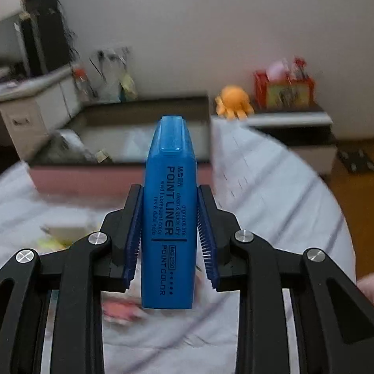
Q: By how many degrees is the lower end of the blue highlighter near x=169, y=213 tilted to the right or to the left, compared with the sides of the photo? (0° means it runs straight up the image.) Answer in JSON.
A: {"direction": "none", "degrees": 0}
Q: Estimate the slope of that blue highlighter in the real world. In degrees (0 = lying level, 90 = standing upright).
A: 28°.
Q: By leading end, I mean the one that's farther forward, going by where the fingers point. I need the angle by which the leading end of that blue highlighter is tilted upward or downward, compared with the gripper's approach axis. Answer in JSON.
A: {"direction": "up", "degrees": 41}
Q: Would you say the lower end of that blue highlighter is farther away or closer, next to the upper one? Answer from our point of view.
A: Closer.
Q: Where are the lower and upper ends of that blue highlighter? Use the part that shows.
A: x=169, y=309 and x=169, y=115
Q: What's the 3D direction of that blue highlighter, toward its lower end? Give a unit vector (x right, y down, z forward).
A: x=0.03, y=0.93, z=-0.35
